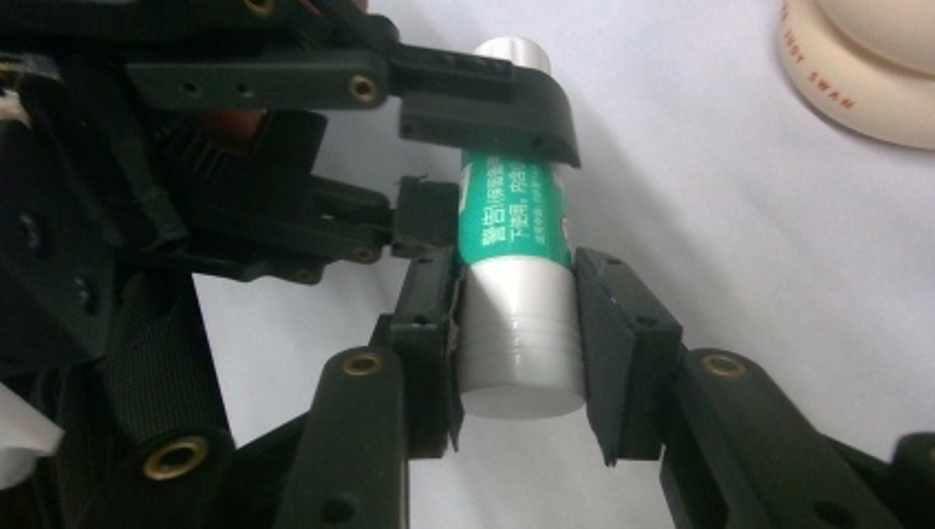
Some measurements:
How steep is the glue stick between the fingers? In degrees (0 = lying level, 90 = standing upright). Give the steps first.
Ends: lower (524, 418); upper (507, 149)
Axis, upper to lower (right, down, forward): x=0.02, y=0.90, z=-0.43
Up: x=-0.30, y=-0.34, z=-0.89
Result: 4°
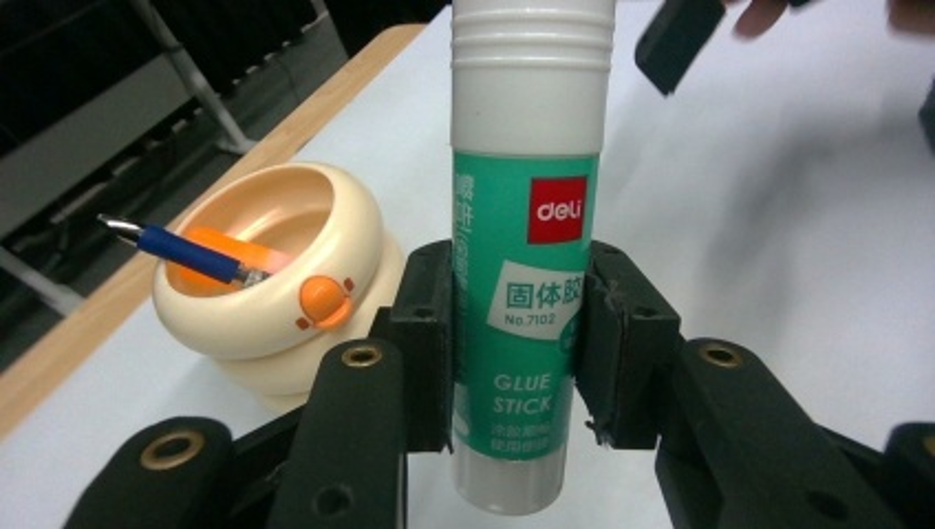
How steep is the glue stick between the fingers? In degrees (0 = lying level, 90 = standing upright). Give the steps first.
Ends: upper (534, 0); lower (506, 513)
Axis, lower to upper (right, down, forward): x=0.02, y=-0.96, z=-0.27
Up: x=-0.24, y=-0.64, z=-0.73
Result: 54°
